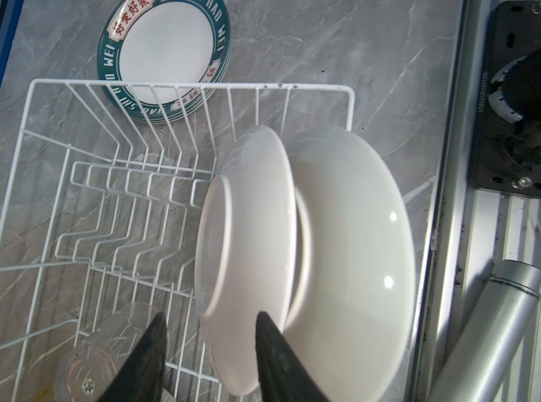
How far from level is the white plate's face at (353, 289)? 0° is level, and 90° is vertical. 30°
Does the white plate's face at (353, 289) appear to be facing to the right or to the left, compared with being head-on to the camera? left
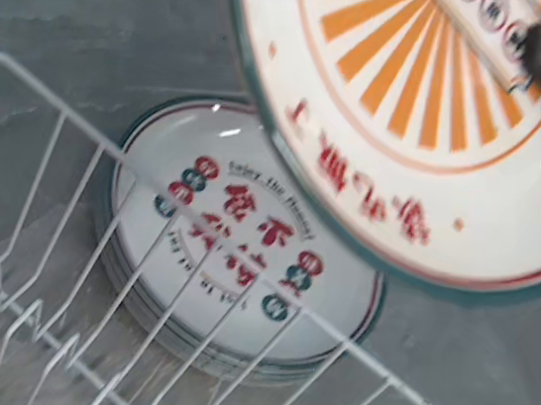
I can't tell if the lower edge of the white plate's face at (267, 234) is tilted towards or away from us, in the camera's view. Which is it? towards
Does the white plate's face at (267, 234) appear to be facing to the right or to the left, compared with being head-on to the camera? right
